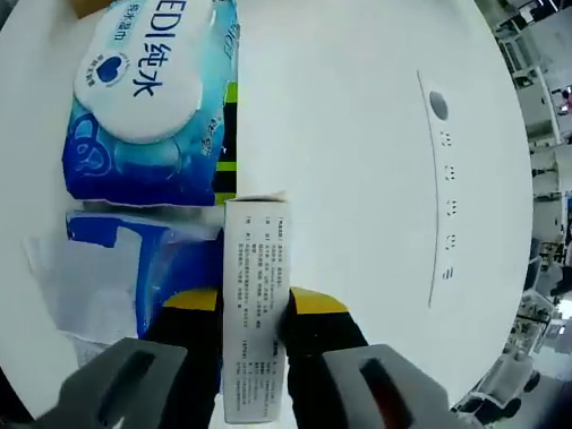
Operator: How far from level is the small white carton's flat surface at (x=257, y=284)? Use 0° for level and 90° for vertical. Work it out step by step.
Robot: Normal (right, down, forward): [0.18, -0.17, -0.97]
Up: [0.31, 0.05, -0.95]
Result: 15 degrees
